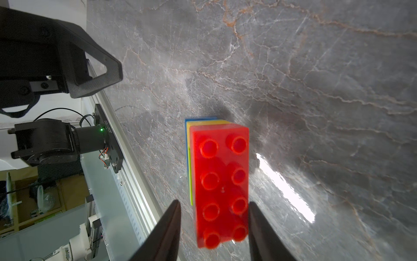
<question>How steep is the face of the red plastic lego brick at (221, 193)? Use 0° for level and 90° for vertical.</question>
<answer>49 deg</answer>
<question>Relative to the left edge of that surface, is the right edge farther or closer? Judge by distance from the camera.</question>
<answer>farther</answer>
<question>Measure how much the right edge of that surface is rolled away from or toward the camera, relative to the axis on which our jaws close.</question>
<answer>away from the camera by 9 deg</answer>
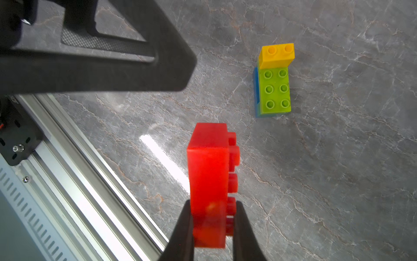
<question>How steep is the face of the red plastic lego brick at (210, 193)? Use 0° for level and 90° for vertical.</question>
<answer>20 deg</answer>
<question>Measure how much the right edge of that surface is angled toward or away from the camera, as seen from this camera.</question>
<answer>toward the camera by 6 deg</answer>
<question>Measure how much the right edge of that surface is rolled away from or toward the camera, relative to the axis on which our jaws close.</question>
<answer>toward the camera by 3 deg</answer>
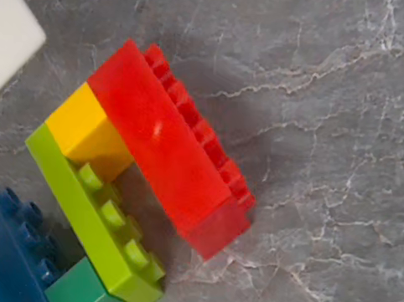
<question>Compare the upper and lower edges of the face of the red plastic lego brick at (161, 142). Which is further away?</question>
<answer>the upper edge</answer>
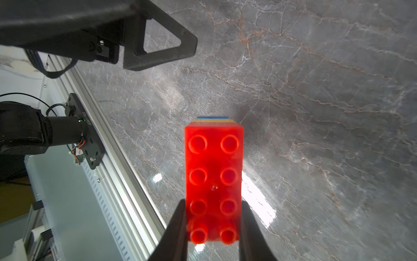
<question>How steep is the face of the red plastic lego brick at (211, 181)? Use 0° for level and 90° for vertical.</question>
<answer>27 deg</answer>
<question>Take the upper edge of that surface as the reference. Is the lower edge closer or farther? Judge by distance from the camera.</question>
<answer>farther</answer>
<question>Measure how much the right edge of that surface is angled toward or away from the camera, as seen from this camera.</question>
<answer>toward the camera by 1 deg</answer>
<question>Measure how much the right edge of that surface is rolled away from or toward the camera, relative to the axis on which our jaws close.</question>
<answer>0 deg</answer>
